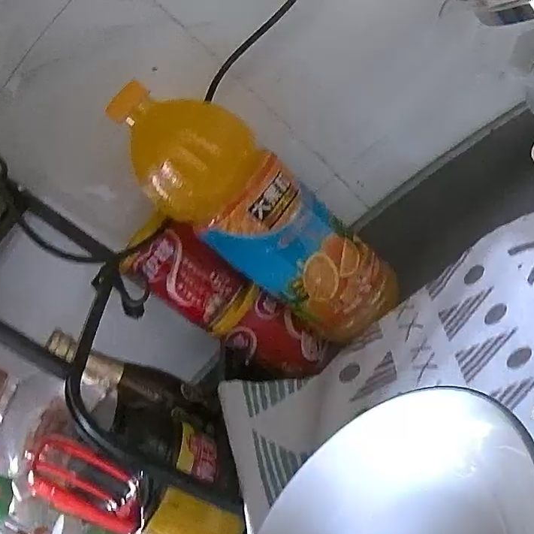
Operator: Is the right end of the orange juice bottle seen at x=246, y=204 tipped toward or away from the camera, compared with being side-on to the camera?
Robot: Away from the camera.
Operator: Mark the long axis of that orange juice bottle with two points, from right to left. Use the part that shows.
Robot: x=376, y=324 and x=120, y=91
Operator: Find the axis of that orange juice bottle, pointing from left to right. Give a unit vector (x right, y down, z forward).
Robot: [0.73, 0.64, 0.25]
